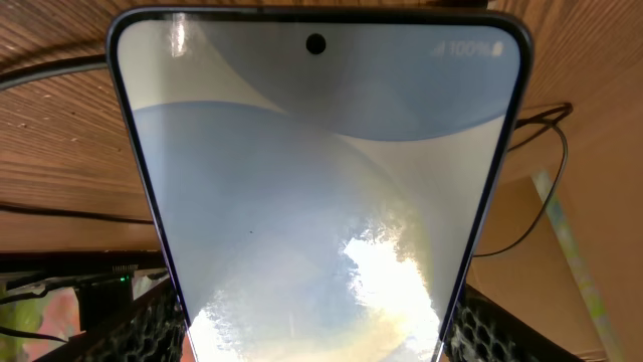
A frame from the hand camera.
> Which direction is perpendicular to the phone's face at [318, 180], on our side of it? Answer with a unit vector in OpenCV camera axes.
[0.00, 0.47, -0.88]
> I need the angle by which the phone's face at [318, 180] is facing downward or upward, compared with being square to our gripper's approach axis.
2° down
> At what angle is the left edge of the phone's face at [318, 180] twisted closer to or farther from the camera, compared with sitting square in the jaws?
0°
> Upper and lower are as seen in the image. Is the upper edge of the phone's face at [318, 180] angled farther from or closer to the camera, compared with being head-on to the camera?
closer
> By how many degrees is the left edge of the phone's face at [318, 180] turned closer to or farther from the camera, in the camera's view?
1° farther
